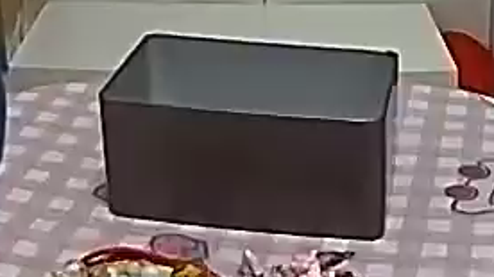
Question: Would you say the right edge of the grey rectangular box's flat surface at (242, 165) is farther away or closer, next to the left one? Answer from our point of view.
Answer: Closer.

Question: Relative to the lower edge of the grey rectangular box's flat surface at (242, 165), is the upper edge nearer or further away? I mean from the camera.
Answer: Nearer.

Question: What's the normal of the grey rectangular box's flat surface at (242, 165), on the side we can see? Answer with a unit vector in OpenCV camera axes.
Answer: [-0.19, 0.42, -0.89]

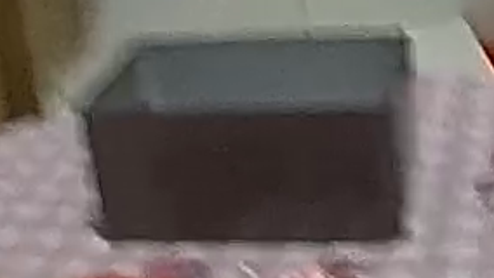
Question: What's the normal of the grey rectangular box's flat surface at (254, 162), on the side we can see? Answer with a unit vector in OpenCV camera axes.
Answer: [-0.21, 0.41, -0.89]

